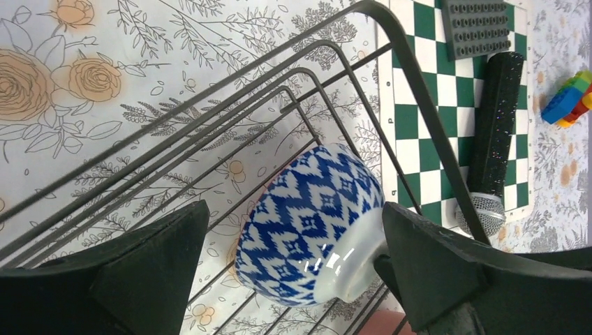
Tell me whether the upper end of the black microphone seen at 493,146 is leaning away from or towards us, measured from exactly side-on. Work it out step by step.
Ends: upper 505,52; lower 481,234
Axis, lower to upper (right, down, forward): [0.26, -0.94, 0.21]
Result: away from us
